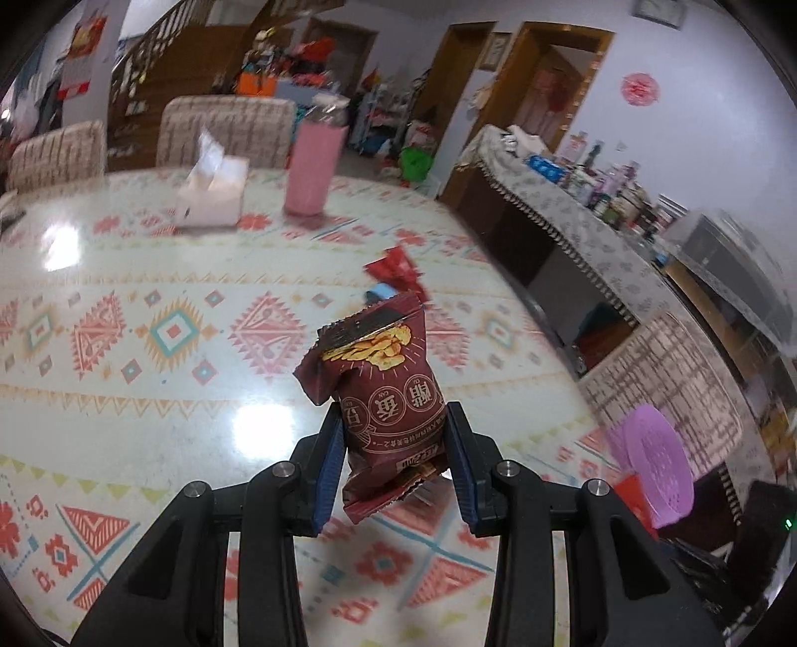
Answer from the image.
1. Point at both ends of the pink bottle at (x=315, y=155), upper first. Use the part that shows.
(x=331, y=95) and (x=302, y=216)
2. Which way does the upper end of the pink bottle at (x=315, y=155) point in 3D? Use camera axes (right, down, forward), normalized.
[0.31, -0.72, -0.63]
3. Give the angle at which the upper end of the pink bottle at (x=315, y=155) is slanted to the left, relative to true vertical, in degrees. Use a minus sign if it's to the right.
0
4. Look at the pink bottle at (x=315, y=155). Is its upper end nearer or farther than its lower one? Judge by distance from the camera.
Nearer.
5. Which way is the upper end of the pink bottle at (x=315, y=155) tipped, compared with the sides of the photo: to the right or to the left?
Right.
